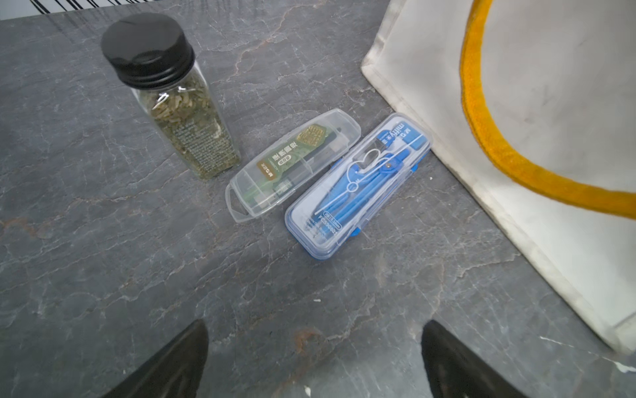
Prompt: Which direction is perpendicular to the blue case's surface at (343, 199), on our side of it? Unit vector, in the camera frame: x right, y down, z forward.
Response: (0.06, -0.42, -0.90)

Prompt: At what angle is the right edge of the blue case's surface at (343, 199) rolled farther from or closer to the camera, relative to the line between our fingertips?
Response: Farther from the camera by 3 degrees.

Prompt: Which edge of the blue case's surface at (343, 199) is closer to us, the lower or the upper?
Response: The lower edge.

